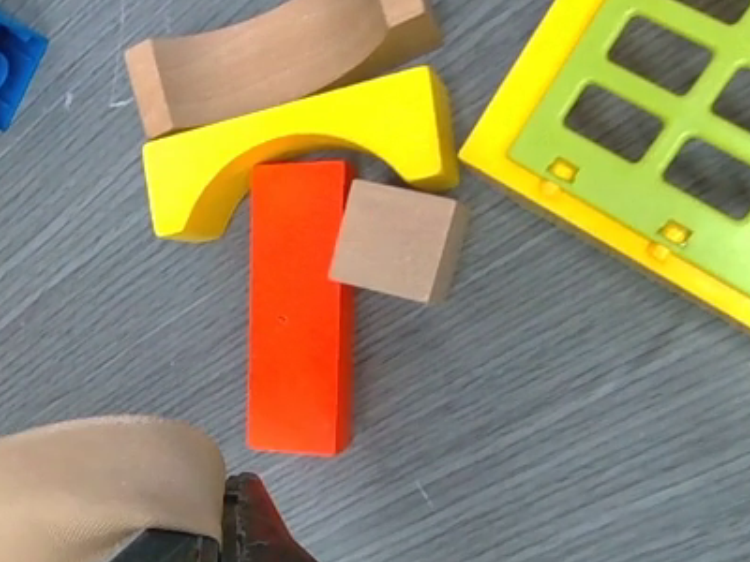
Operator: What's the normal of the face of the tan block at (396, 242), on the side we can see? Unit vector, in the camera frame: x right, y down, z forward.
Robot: [-0.24, -0.02, -0.97]
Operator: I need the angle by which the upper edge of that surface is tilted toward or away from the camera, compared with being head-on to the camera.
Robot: 4 deg away
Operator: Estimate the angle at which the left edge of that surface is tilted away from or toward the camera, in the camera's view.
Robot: 13 deg away
